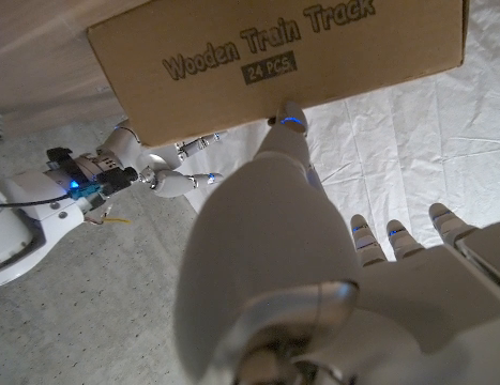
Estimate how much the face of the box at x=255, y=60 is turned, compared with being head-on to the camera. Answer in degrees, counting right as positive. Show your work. Normal (right, down, forward): (-0.36, 0.42, -0.83)
Result: -20
